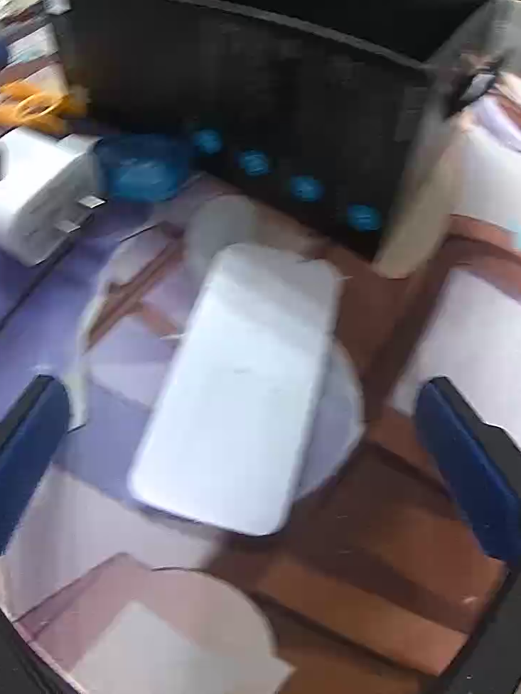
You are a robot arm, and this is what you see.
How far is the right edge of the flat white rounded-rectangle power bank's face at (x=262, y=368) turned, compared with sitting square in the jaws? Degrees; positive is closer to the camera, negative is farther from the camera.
0
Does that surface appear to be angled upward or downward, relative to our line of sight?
Upward
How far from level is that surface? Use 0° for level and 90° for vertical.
4°
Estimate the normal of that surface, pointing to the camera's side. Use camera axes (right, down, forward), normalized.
[0.03, -0.51, -0.86]
